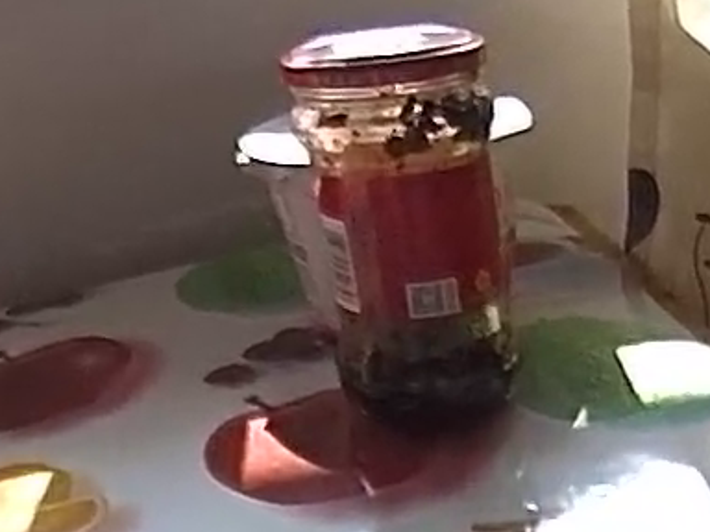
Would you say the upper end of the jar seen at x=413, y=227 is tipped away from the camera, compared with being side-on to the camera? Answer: No.
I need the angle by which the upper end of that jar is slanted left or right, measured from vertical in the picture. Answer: Left by 9 degrees.
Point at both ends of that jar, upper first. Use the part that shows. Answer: x=378, y=26 and x=442, y=431
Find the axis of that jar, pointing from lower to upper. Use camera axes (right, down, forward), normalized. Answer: (-0.15, -0.93, -0.34)
